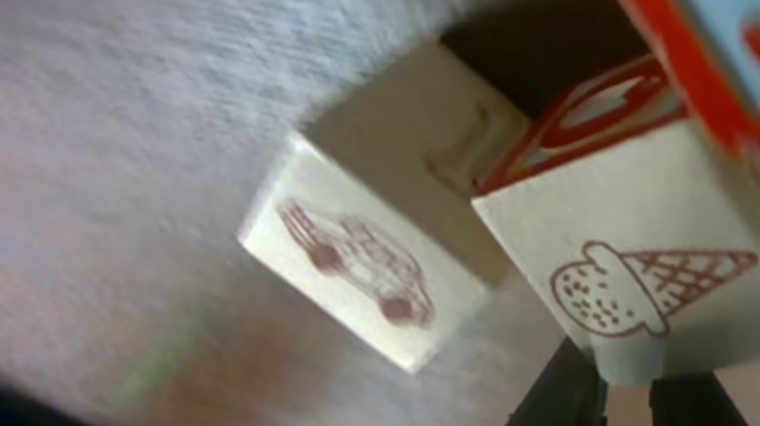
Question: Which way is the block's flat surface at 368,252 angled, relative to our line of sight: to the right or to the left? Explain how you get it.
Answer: Normal (right, down, forward): (-0.51, 0.55, -0.66)
Result: Left

